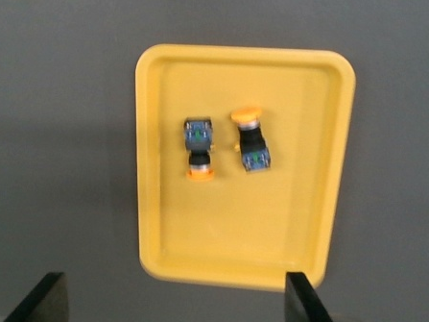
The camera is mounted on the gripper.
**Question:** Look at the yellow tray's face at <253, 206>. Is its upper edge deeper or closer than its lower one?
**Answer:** closer

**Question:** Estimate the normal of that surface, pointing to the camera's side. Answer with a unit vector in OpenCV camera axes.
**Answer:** (-0.06, 0.32, -0.94)

